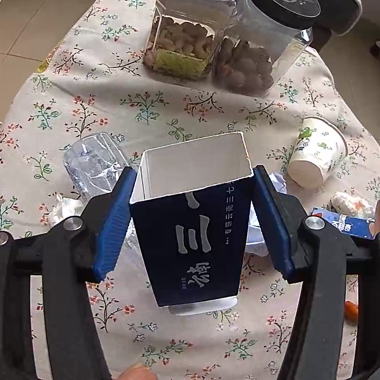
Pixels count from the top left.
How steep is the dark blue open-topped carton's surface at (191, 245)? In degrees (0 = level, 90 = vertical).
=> 52°.
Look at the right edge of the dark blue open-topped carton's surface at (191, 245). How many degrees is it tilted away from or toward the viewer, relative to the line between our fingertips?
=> 9° away.
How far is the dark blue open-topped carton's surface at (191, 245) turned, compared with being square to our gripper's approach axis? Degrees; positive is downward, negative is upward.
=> 6
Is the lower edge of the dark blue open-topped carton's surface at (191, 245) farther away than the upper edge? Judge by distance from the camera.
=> Yes.
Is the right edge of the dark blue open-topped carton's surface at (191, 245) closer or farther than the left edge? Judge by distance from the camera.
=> Farther.
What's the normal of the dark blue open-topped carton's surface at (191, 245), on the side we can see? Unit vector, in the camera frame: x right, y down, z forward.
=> (0.15, 0.62, -0.77)
